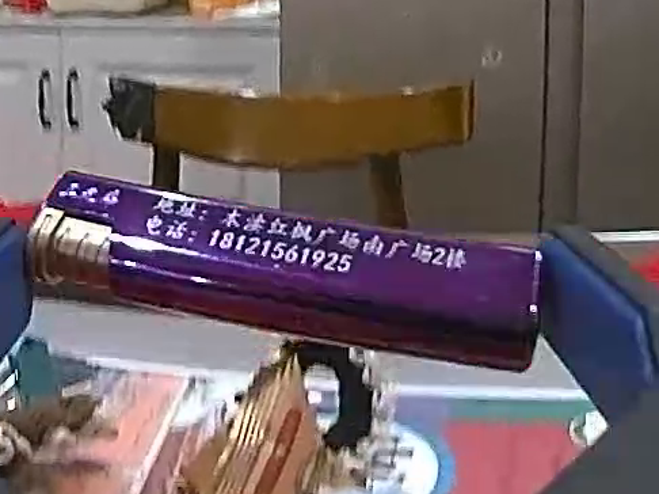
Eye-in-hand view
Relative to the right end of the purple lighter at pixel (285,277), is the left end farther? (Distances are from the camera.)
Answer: Yes.
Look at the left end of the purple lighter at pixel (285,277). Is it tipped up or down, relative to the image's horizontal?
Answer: Up.
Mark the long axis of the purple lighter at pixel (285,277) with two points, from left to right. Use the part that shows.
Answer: (33,214) and (538,327)
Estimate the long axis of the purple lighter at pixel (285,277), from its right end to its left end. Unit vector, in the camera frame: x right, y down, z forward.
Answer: (-0.97, -0.21, 0.16)
